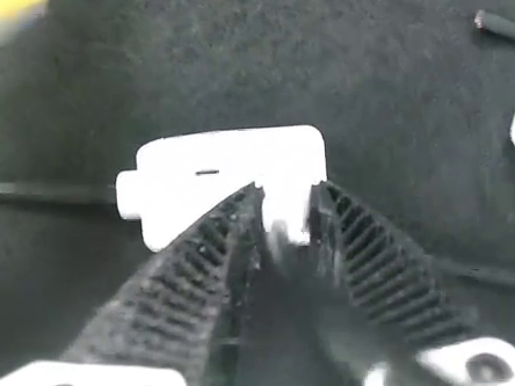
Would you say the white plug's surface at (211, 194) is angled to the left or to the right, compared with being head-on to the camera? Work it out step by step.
Normal (right, down, forward): (-0.12, 0.02, -0.99)
Result: to the left

